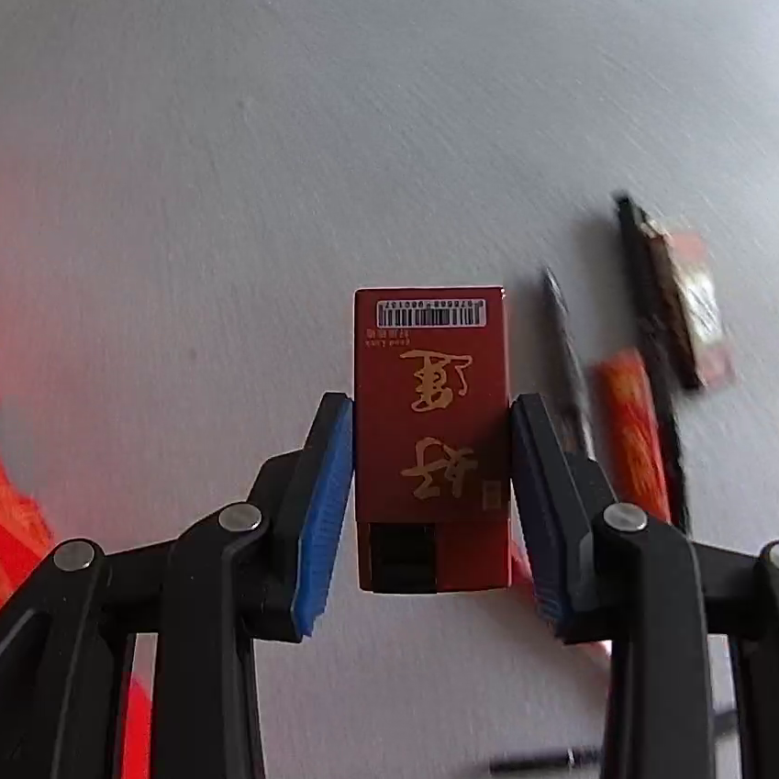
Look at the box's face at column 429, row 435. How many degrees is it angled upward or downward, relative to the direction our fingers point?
up by 30°
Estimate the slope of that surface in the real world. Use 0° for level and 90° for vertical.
6°
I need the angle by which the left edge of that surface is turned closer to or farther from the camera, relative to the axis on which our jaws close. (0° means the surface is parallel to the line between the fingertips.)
farther by 1°
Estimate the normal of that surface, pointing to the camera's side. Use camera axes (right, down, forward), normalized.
[-0.08, -0.05, -1.00]
